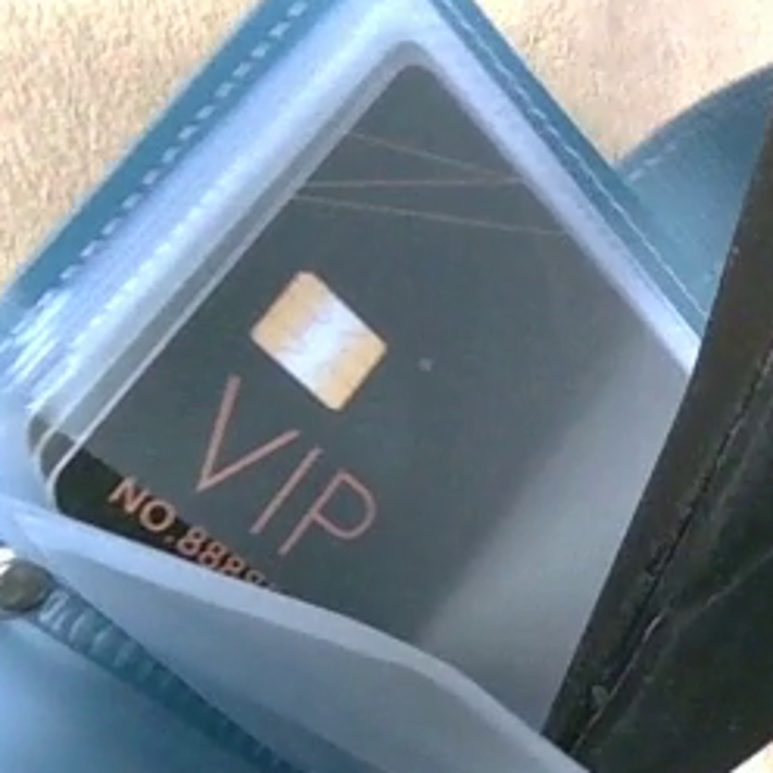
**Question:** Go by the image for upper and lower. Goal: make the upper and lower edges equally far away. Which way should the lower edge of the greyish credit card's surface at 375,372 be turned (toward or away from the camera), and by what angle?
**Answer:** Turn it 5° away from the camera

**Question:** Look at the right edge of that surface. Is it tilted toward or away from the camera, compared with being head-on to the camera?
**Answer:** Away

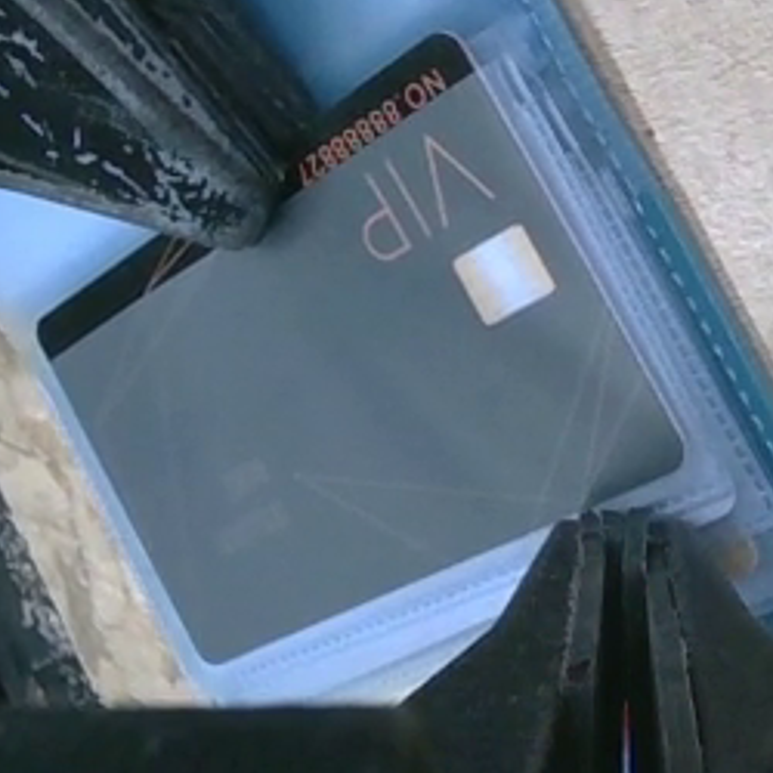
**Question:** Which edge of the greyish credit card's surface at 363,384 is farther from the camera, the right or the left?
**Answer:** Left

